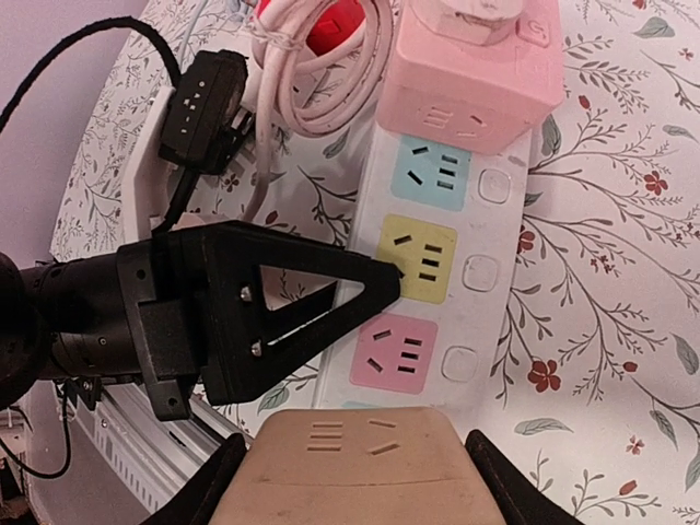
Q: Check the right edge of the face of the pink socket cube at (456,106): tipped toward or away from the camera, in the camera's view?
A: Toward the camera.
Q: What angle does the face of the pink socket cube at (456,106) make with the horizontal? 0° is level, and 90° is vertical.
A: 88 degrees.
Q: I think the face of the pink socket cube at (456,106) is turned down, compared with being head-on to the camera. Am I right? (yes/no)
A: Yes.
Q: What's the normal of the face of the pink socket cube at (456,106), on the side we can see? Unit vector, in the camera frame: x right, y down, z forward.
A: x=-0.21, y=0.97, z=-0.08
